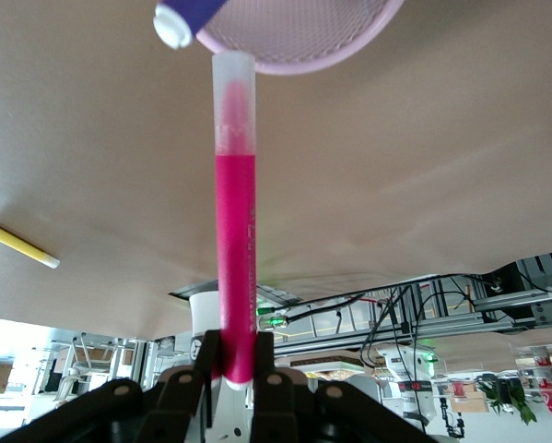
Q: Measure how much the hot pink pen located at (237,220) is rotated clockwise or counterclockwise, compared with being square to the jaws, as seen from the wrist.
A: 0 degrees
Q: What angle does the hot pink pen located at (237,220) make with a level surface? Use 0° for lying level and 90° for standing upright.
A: 49 degrees
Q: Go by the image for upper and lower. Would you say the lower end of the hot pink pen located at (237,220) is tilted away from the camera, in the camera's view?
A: yes
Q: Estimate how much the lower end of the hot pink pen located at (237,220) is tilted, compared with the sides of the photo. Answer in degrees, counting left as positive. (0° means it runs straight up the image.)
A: -2
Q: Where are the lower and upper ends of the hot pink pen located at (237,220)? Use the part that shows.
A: (242,388) and (232,51)
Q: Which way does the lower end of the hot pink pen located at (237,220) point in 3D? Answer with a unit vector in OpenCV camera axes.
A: x=0.00, y=0.97, z=0.22
